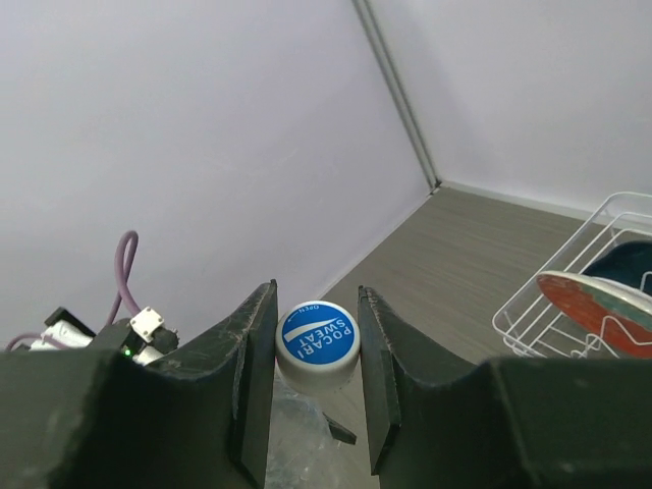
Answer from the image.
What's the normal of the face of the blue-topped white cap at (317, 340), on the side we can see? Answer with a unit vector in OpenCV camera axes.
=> [0.05, -0.70, -0.71]
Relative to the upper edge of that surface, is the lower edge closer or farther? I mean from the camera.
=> closer
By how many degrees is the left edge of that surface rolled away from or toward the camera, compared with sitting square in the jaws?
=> 3° toward the camera
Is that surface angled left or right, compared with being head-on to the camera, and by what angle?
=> 2° right
